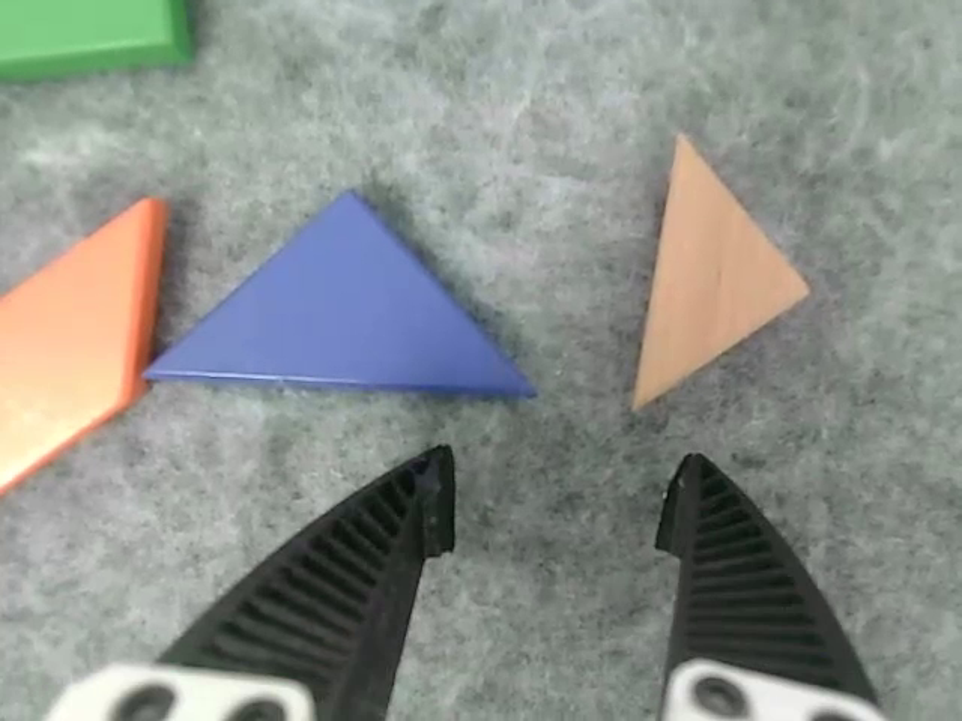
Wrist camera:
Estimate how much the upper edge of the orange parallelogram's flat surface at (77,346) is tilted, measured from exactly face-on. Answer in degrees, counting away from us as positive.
-3

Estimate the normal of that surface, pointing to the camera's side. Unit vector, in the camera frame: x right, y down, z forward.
(0.05, 0.06, -1.00)

